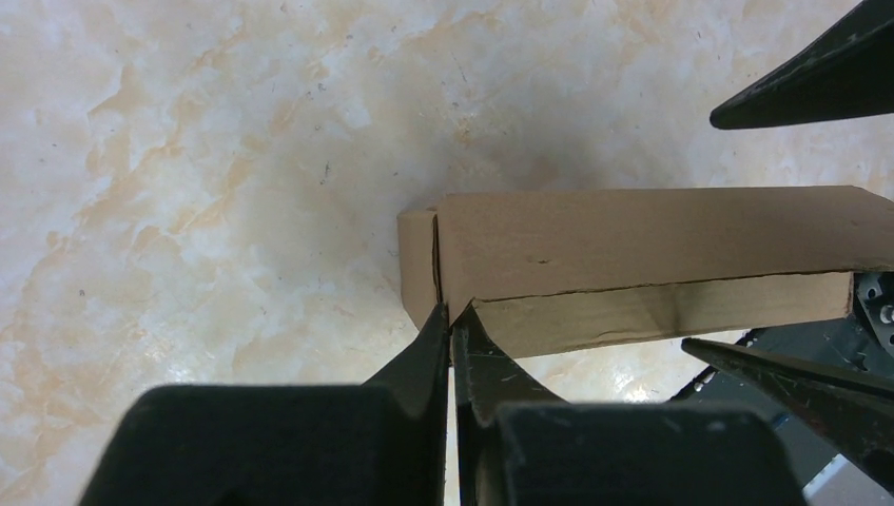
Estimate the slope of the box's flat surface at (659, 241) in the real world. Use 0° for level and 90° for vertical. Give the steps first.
Normal (right, down, forward): x=0.07, y=-0.79, z=-0.61
Up: x=0.23, y=0.09, z=-0.97
Result: 57 deg
